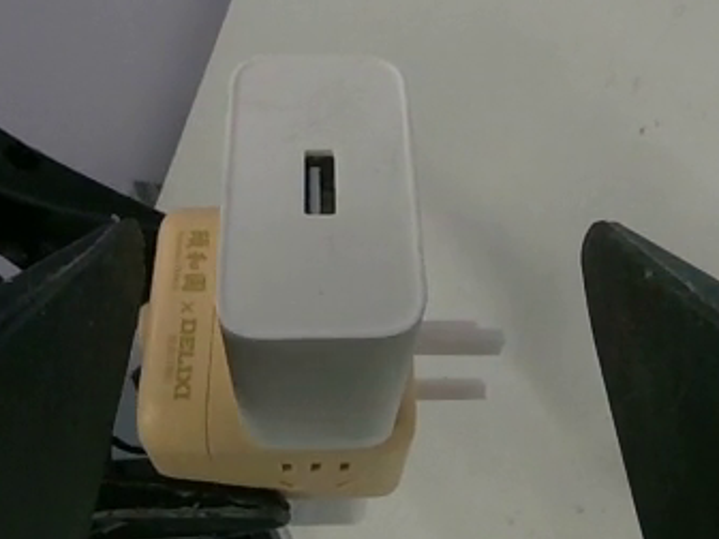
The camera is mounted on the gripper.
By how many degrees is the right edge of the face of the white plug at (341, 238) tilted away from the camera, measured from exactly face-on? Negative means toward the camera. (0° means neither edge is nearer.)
-4
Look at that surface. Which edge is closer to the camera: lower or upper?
The lower edge
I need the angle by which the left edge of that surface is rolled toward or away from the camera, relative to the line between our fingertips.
2° away from the camera
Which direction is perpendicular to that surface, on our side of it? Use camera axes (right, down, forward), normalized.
x=-0.05, y=-0.37, z=-0.93
